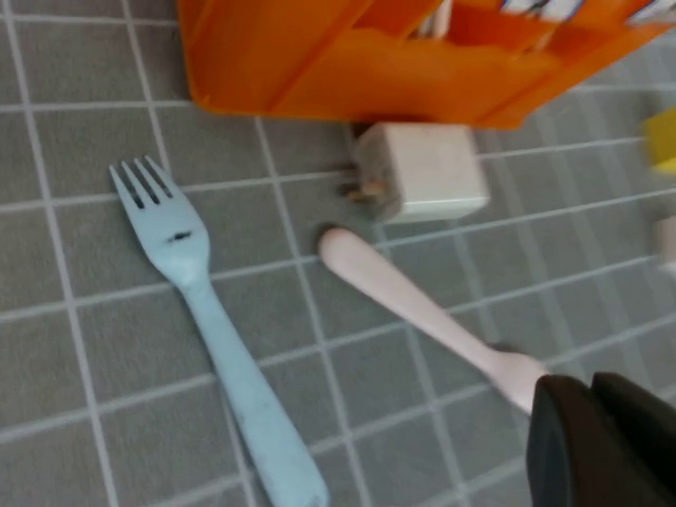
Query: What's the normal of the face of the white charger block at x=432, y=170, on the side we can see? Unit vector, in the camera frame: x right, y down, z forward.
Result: (0.45, -0.34, -0.83)
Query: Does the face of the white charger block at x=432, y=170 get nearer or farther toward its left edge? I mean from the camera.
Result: nearer
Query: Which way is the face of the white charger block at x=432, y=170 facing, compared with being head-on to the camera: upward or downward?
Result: up
